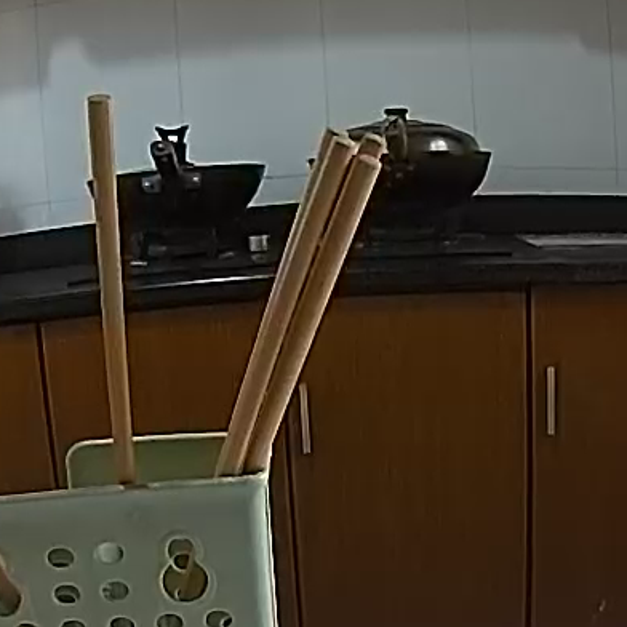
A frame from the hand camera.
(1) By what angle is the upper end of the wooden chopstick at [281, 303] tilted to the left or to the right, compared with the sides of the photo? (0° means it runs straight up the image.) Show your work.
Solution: Ends: upper [342, 132]; lower [224, 476]
Result: 19 deg right
